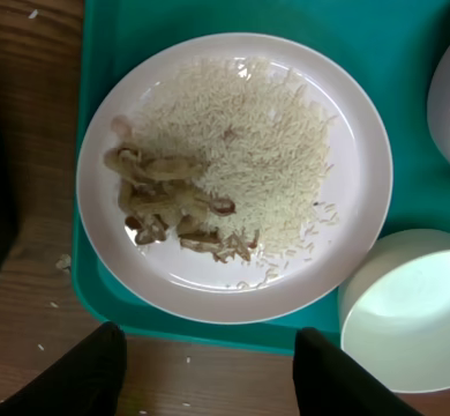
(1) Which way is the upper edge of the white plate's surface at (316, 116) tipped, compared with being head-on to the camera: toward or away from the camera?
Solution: Toward
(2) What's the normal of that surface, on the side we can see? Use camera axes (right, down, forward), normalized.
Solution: x=0.05, y=0.45, z=-0.89
